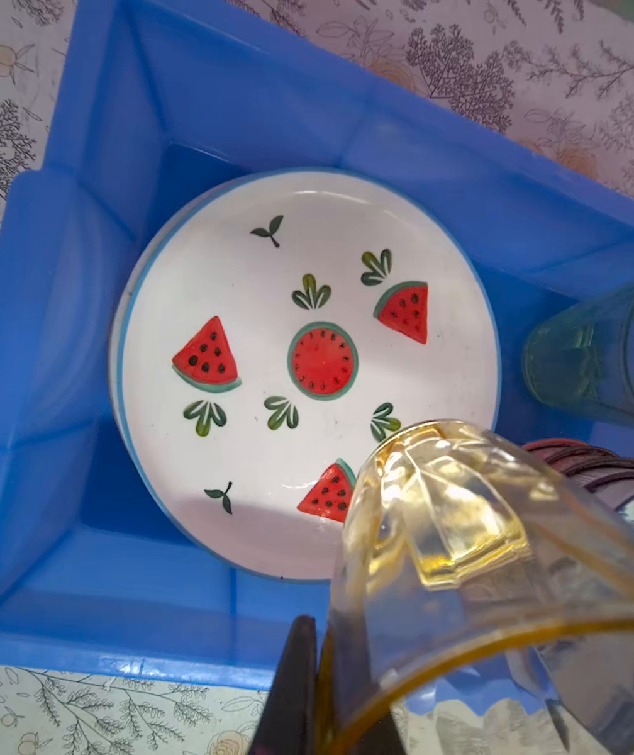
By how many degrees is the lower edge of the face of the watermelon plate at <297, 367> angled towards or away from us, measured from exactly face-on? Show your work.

Normal (right, down, forward): [0.17, 0.03, -0.99]
Result: Away from us by 1 deg

